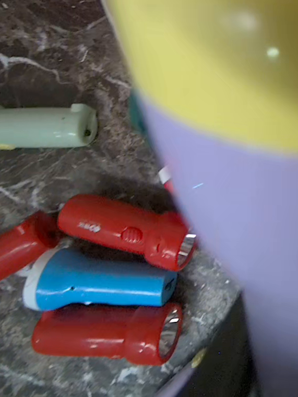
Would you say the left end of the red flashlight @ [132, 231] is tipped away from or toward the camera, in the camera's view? away from the camera
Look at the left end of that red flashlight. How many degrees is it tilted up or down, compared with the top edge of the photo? 18° up
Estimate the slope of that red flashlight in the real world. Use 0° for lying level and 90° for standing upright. 4°
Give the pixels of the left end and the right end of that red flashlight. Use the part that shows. [62, 208] and [193, 251]
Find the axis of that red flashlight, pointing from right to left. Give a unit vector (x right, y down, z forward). x=-0.83, y=-0.33, z=0.45
